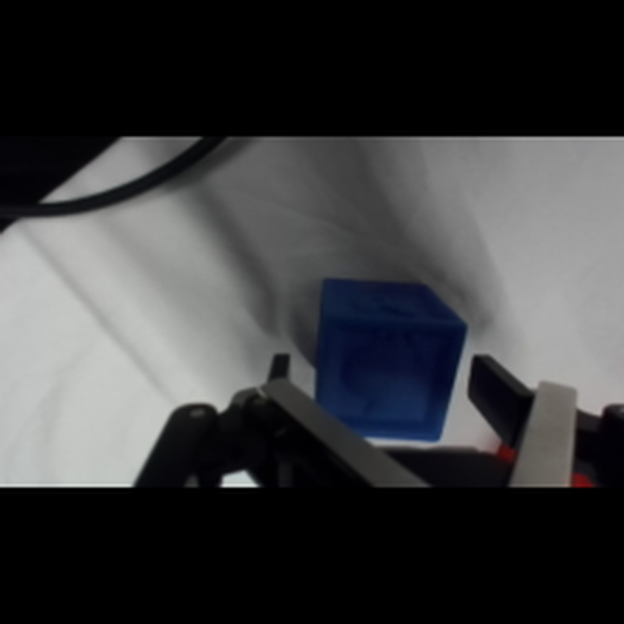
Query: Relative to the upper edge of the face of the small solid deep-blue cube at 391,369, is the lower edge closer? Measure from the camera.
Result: no
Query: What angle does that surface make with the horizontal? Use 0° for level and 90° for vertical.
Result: 2°
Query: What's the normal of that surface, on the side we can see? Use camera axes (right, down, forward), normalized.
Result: [-0.05, 0.29, -0.96]
